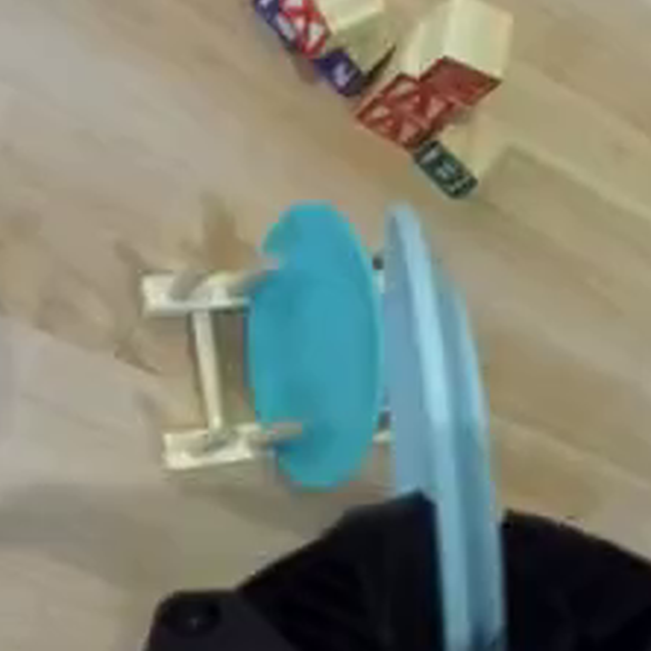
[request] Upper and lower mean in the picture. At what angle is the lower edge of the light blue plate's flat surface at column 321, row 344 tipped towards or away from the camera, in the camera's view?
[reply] 0°
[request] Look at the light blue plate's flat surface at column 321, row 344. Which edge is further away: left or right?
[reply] the left edge
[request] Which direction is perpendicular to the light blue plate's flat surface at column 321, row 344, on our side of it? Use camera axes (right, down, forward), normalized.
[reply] (-0.88, -0.01, -0.48)
